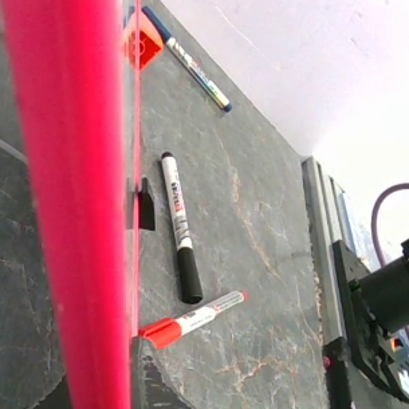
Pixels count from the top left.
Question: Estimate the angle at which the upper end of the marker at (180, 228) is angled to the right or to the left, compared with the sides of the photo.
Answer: 9° to the left.

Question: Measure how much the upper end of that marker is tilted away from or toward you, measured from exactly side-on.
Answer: 43° away from me.

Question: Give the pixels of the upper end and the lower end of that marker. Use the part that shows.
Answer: (167, 151) and (193, 303)

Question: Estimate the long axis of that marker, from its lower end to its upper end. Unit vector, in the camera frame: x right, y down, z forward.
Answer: (-0.15, -0.70, 0.70)

